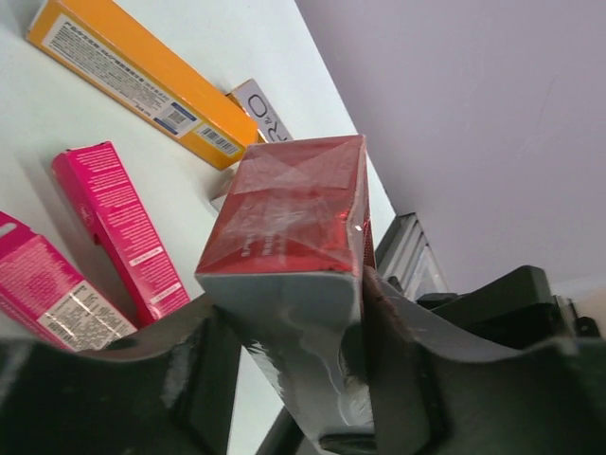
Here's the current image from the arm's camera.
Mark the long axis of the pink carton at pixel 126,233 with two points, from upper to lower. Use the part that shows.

75,148 and 173,311

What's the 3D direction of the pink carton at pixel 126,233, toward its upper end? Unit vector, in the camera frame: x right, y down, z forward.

(-0.44, -0.88, -0.18)

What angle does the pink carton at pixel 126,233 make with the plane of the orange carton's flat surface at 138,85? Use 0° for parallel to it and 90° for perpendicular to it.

40°.

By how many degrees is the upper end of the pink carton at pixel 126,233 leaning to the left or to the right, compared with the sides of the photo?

31° left.

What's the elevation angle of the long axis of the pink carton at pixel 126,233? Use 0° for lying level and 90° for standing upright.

1°.

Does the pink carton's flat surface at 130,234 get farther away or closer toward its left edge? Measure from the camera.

Closer.

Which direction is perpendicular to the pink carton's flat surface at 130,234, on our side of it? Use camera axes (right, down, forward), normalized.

(0.76, -0.23, -0.61)

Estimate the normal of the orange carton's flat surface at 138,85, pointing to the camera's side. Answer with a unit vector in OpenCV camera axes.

(0.00, 0.84, -0.54)

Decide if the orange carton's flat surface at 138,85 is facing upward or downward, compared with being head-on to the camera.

Down.

